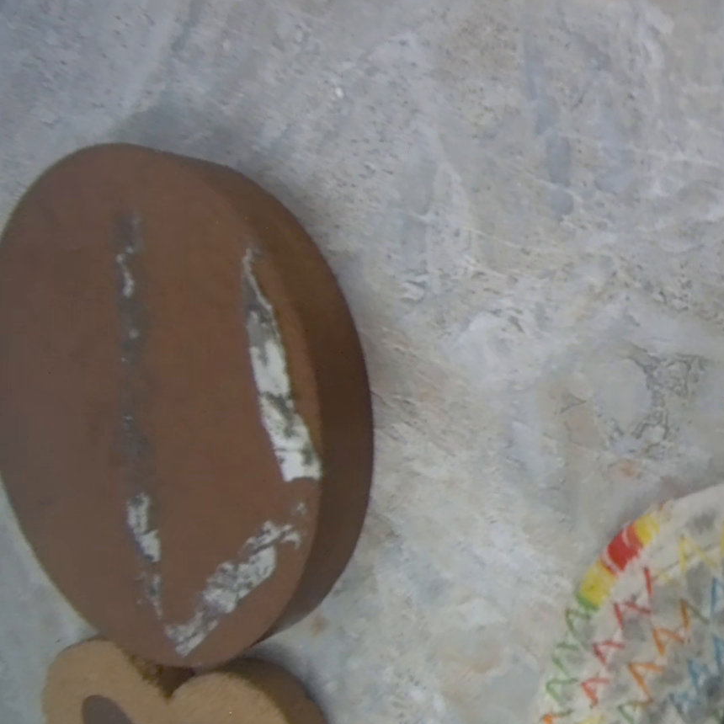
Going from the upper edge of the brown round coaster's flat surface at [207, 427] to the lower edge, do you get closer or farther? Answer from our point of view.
Farther
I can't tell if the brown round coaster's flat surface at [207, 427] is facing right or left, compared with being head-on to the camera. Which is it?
Left
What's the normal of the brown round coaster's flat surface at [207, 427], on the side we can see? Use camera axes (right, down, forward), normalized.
[-0.79, 0.07, -0.60]
